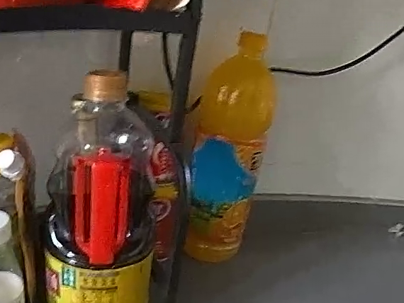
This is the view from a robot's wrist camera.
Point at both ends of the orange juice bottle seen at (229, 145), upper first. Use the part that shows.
(248, 31) and (209, 261)

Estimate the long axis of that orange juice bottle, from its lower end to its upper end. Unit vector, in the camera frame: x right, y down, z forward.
(0.14, -0.96, -0.26)

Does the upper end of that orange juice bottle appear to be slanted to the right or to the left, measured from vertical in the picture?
Right

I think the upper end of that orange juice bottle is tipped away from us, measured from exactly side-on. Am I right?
No

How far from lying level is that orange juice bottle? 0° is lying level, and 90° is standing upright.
82 degrees

